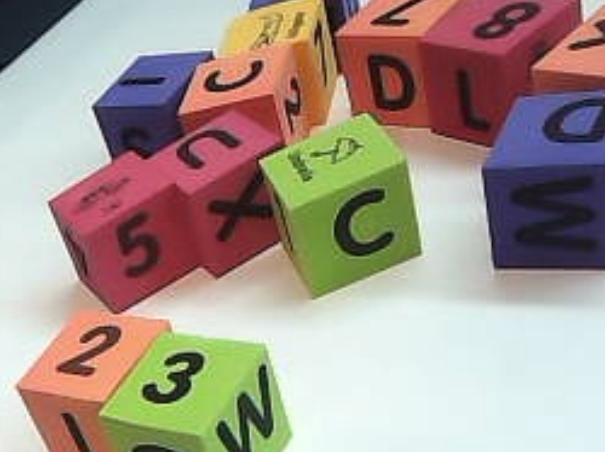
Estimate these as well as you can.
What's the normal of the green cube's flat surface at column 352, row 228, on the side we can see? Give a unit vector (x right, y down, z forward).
(0.28, 0.49, -0.83)
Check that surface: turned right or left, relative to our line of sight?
right
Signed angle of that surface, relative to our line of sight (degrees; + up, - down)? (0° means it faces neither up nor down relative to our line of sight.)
-31
